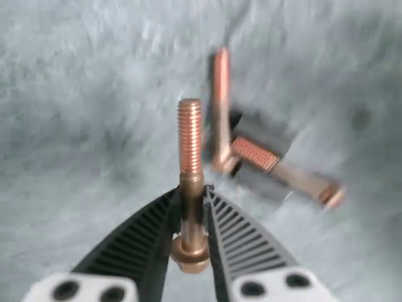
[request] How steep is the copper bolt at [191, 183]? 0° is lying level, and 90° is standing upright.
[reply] 7 degrees
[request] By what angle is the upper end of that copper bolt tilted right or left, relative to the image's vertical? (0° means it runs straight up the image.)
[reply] left by 1 degree
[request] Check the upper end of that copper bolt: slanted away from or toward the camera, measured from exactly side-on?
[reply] toward
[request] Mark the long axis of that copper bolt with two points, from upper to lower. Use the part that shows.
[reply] [189, 99] and [193, 273]
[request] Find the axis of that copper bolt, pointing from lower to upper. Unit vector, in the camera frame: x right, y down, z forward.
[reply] [-0.01, -0.95, -0.31]
